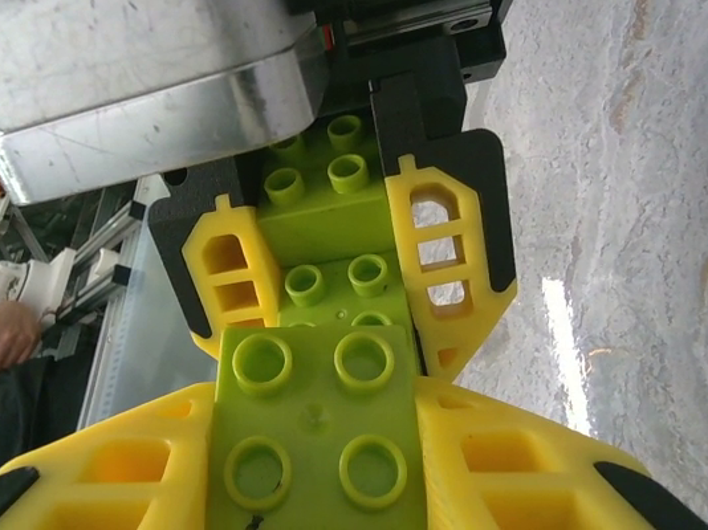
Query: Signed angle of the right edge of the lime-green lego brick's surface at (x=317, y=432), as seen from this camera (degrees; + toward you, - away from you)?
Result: 3
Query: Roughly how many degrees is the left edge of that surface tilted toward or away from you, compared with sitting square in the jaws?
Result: 3 degrees away.
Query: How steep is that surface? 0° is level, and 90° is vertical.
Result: 46 degrees.
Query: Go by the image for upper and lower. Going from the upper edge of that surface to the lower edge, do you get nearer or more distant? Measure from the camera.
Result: Nearer.
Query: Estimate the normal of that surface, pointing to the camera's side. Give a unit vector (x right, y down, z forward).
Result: x=0.00, y=-0.52, z=-0.86
